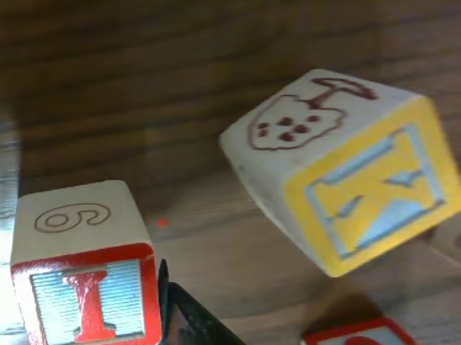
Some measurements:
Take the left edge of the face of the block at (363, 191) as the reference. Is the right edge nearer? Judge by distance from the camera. No
